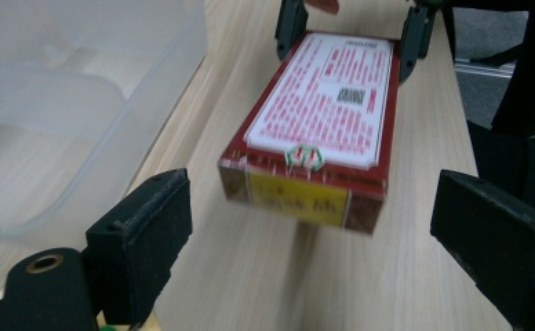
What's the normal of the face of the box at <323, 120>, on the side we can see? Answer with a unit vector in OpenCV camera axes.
(-0.08, -0.67, -0.74)
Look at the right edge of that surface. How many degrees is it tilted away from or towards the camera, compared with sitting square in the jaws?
2 deg towards
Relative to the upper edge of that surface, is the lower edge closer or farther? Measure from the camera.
closer
